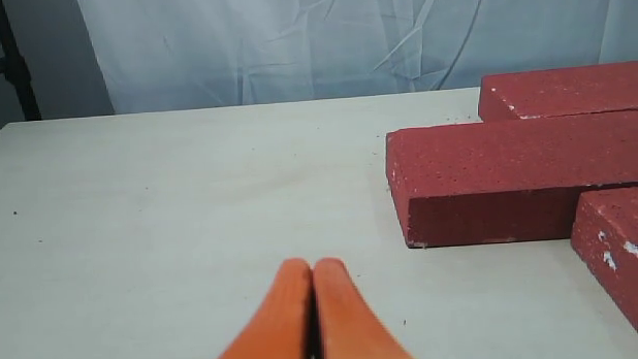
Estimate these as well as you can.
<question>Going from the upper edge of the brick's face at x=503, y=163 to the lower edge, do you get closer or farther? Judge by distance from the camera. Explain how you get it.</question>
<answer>Normal (right, down, forward): (-0.07, -0.84, -0.54)
Result: closer</answer>
